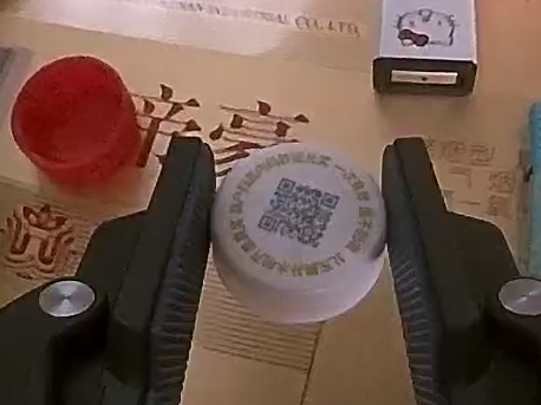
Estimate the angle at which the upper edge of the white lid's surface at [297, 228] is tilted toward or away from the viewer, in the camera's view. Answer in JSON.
{"direction": "away", "degrees": 25}
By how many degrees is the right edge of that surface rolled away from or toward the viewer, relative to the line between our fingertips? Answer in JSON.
{"direction": "away", "degrees": 1}
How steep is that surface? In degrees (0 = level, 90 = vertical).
6 deg
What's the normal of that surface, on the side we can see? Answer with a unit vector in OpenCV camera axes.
x=-0.02, y=-0.45, z=-0.89
